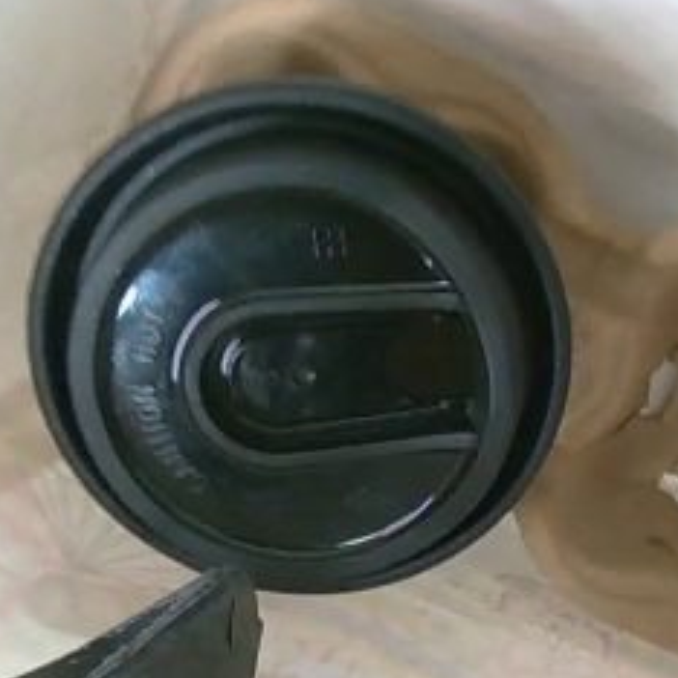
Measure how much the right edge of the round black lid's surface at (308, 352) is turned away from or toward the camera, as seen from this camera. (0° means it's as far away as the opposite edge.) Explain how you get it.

Normal (right, down, forward): (-0.10, 0.26, -0.96)
Result: 7° toward the camera

